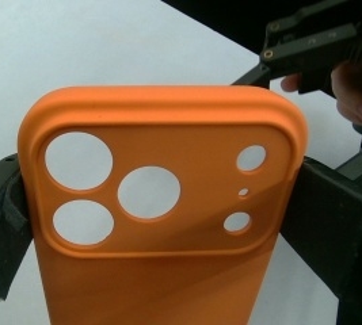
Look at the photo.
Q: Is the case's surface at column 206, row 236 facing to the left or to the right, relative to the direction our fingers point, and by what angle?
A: 2° to the right
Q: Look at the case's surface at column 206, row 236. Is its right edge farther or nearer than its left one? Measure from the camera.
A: farther
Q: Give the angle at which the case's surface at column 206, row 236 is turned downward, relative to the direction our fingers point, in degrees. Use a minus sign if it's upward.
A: 9
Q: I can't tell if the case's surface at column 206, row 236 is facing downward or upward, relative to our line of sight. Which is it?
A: downward
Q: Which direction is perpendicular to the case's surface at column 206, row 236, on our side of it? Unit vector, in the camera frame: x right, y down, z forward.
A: (0.21, 0.45, -0.87)
